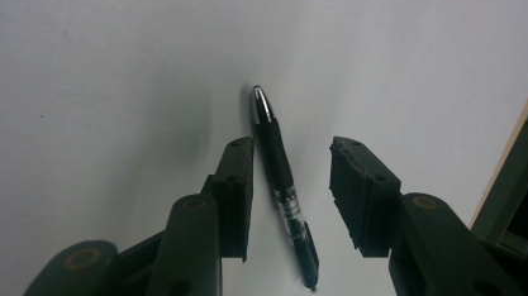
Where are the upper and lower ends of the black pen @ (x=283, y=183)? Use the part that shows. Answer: (x=254, y=86) and (x=315, y=290)
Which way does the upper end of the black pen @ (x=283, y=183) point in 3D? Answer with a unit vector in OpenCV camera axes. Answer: x=-0.27, y=-0.83, z=-0.49
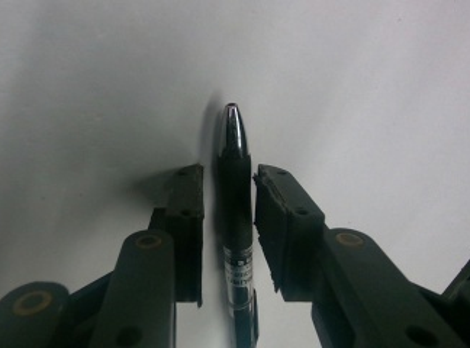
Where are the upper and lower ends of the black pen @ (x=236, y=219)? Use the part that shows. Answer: (x=231, y=103) and (x=242, y=347)
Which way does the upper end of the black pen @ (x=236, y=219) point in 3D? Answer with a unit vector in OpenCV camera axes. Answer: x=-0.04, y=-0.86, z=-0.50
